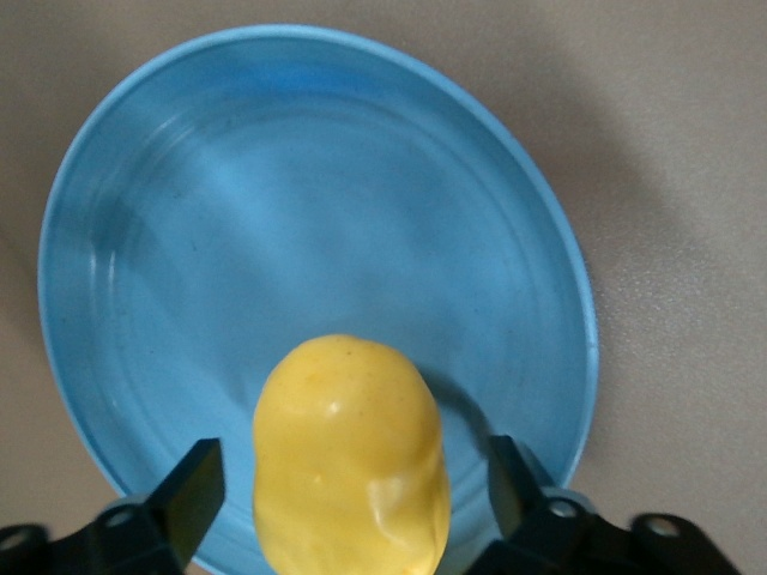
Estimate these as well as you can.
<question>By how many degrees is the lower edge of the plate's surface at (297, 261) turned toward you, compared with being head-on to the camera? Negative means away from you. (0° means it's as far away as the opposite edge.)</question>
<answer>-9</answer>
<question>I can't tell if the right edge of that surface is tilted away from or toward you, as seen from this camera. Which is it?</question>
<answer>toward</answer>
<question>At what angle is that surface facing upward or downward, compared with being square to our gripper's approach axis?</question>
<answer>down by 4°</answer>
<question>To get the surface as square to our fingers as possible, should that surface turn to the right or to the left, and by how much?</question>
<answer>turn it right by 14°</answer>
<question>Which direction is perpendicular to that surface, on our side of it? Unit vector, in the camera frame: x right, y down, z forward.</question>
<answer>(-0.24, 0.19, -0.95)</answer>
